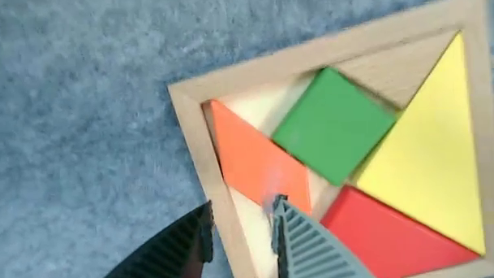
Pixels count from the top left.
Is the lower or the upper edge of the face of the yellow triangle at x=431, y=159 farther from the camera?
The lower edge
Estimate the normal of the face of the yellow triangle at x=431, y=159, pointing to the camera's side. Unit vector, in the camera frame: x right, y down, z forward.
x=0.02, y=0.24, z=-0.97
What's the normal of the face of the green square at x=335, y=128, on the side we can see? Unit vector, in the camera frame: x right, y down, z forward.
x=-0.03, y=0.27, z=-0.96
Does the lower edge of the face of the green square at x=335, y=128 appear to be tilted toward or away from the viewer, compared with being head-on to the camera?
Away from the viewer
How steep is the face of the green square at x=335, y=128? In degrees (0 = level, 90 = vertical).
2 degrees
